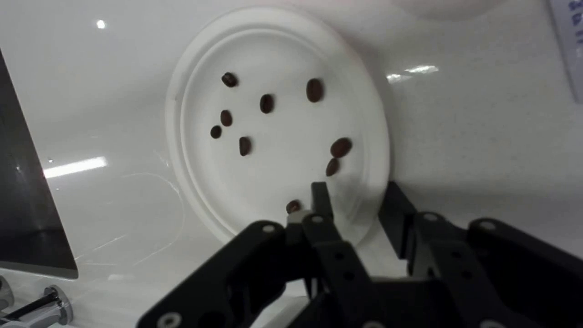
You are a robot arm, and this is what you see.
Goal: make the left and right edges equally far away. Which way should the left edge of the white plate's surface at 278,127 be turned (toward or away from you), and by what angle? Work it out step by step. Normal (right, down, forward): [-0.49, 0.27, -0.83]
Result: turn it 32 deg toward me
